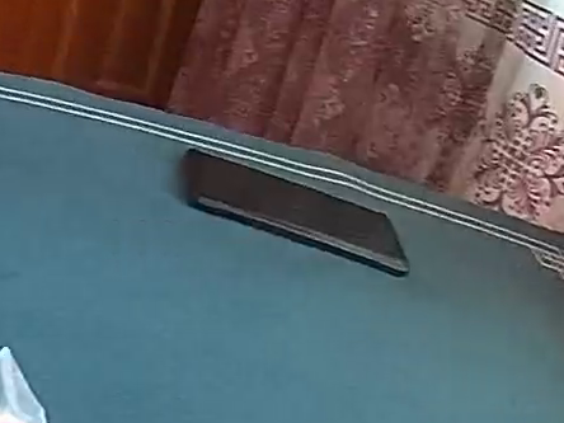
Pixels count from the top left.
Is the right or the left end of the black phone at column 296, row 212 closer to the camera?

Left

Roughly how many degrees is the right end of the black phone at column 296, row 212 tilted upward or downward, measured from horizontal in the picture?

Down by 19 degrees

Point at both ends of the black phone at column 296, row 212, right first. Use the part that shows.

column 413, row 254 and column 178, row 174

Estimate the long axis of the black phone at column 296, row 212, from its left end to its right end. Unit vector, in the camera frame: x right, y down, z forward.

[0.91, 0.28, 0.30]

